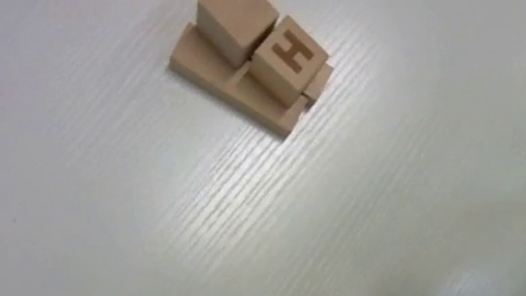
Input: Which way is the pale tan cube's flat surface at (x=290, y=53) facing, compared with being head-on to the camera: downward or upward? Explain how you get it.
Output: Normal (right, down, forward): [0.16, -0.22, -0.96]
Result: upward
